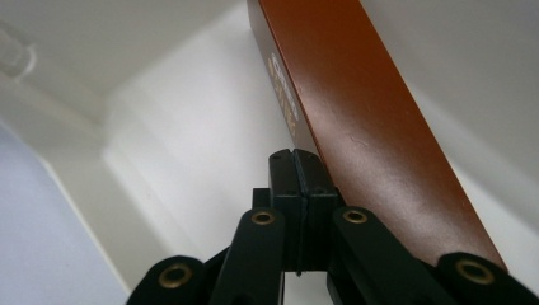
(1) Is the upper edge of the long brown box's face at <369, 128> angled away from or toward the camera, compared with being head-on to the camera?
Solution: away from the camera
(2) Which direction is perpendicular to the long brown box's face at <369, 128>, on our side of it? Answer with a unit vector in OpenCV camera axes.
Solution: x=-0.07, y=-0.31, z=-0.95
